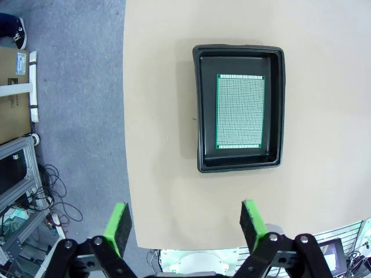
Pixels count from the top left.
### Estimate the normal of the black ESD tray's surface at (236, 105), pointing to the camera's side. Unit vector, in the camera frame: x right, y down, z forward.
(0.01, 0.26, -0.97)

